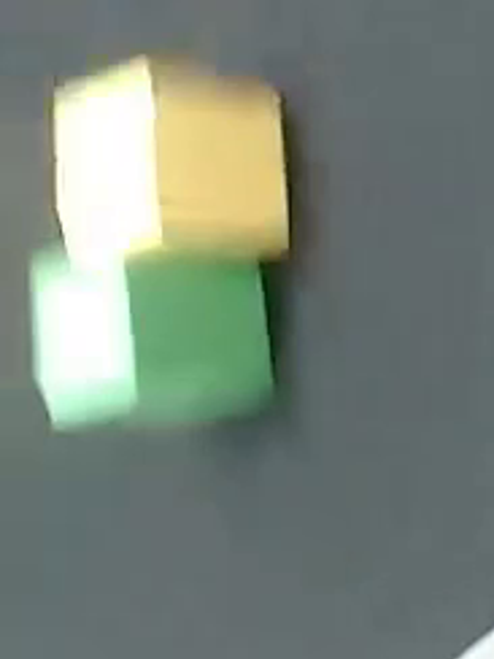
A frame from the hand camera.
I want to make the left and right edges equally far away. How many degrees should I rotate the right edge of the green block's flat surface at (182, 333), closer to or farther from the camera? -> turn it 29° closer to the camera
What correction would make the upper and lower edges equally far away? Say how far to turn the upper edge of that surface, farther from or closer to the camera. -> turn it 7° closer to the camera
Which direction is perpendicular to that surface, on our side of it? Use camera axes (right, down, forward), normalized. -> (0.52, -0.11, -0.85)
